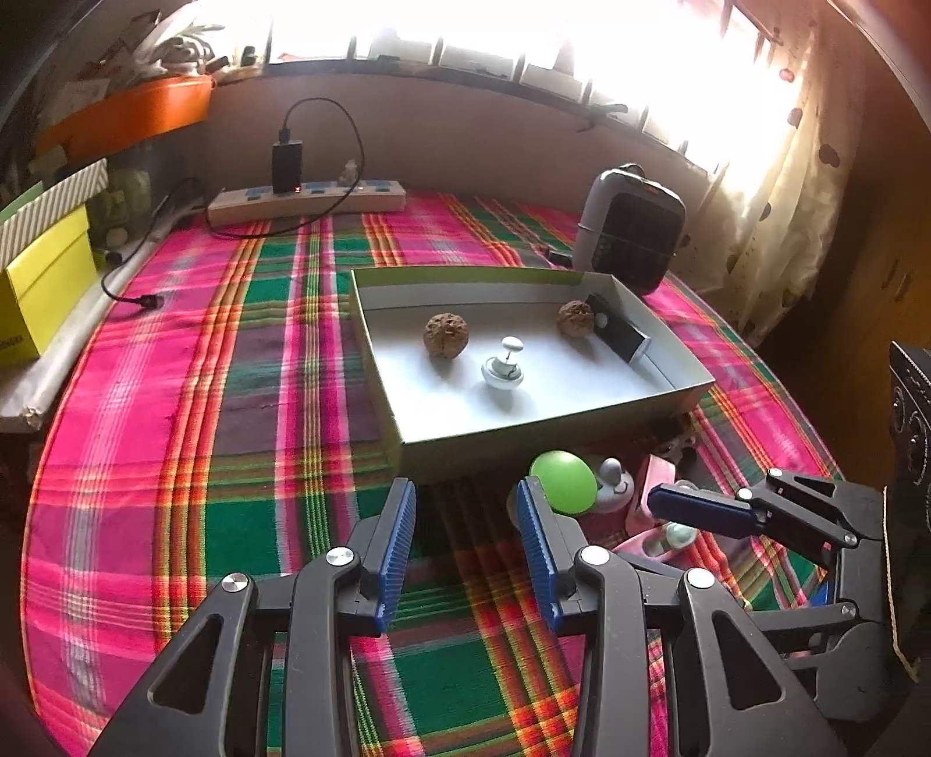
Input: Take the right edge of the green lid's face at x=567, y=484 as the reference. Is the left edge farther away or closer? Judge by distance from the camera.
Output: Closer.
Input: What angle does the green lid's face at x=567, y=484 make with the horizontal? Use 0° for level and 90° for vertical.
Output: 2 deg.
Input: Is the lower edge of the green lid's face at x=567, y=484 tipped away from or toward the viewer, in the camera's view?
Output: Toward the viewer.
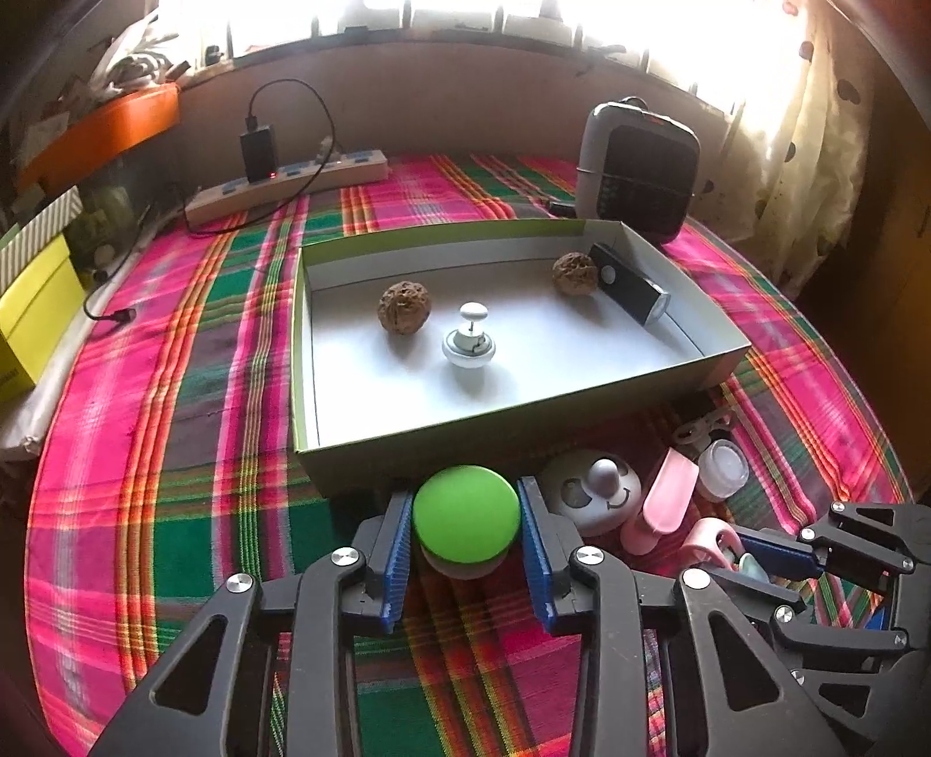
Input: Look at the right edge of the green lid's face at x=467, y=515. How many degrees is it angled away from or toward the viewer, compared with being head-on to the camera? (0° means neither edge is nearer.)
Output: Away from the viewer by 2 deg.
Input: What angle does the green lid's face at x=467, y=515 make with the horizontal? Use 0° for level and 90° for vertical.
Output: 3 deg.
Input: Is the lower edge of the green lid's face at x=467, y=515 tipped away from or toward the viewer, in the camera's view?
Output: Toward the viewer.
